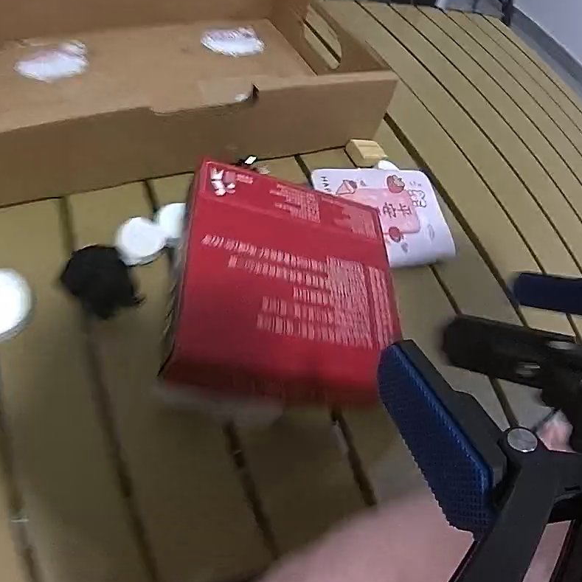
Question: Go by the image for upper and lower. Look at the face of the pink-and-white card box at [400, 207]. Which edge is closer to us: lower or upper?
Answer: Lower

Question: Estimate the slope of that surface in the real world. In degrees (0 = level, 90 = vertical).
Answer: 8°

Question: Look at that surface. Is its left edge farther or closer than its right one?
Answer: Closer

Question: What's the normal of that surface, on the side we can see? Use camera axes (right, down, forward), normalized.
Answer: (0.33, -0.35, -0.88)

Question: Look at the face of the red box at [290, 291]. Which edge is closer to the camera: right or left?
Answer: Left

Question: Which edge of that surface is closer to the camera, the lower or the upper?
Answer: Lower

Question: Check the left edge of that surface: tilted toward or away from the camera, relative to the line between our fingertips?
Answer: Toward

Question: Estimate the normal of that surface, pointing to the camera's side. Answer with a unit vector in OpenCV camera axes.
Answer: (0.44, -0.46, -0.77)

